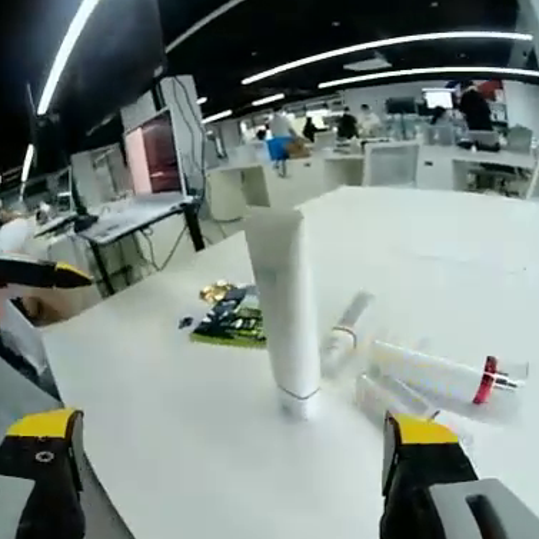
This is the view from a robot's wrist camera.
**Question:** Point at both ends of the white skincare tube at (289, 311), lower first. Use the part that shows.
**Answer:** (305, 418) and (267, 205)

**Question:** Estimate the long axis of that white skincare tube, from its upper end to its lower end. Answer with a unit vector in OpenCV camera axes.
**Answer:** [0.20, 0.91, 0.35]

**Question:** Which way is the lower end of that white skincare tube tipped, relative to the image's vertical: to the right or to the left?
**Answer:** right

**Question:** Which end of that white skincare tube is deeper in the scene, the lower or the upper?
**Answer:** lower

